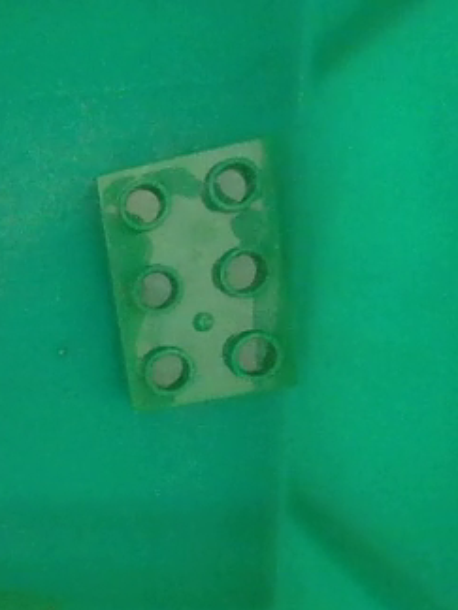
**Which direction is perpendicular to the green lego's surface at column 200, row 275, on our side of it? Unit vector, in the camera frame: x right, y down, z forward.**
x=0.17, y=0.04, z=-0.98

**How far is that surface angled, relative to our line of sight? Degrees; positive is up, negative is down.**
0

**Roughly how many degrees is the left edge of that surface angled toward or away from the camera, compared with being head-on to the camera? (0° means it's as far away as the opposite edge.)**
8° toward.

